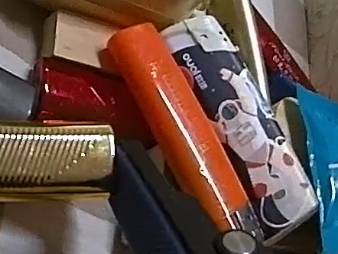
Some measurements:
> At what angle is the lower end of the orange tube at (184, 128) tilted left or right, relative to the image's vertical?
29° right.
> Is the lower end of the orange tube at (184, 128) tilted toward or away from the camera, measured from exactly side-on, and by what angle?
6° toward the camera.
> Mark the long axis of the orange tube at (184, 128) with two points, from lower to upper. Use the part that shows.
(239, 232) and (123, 26)
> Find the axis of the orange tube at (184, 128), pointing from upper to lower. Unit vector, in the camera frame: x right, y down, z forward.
(0.51, 0.85, -0.11)
